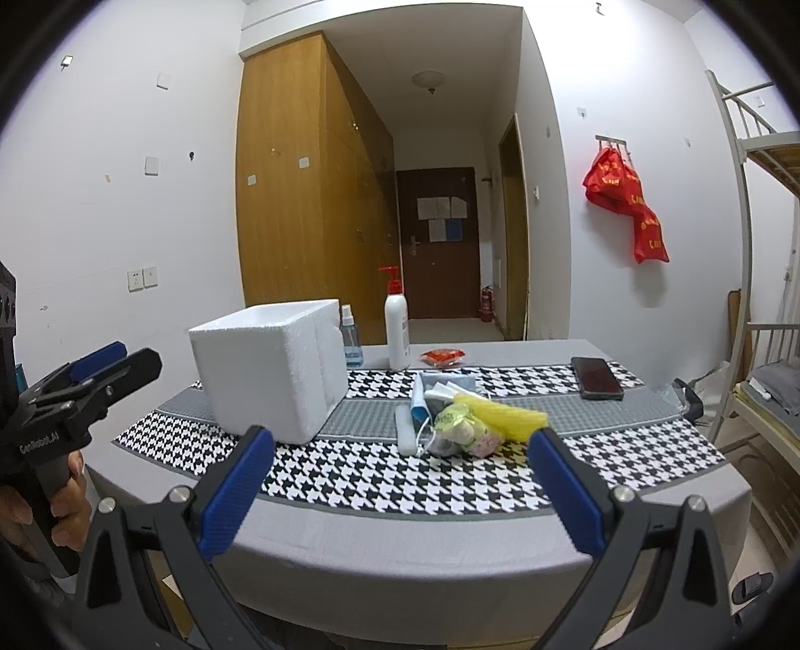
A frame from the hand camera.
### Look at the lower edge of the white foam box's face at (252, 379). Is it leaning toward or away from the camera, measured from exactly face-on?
away

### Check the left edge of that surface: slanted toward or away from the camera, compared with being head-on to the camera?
away

